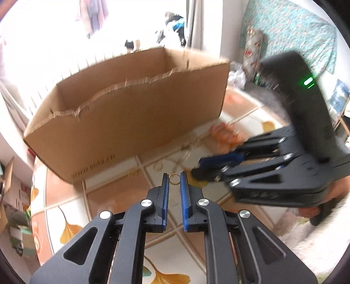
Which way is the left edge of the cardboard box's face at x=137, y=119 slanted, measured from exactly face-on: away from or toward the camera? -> toward
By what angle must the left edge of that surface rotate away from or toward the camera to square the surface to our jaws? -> turn it 31° away from the camera
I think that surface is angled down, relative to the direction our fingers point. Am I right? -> yes
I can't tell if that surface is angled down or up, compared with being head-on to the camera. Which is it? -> down
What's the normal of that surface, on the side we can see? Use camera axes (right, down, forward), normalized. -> x=0.52, y=0.66, z=-0.54
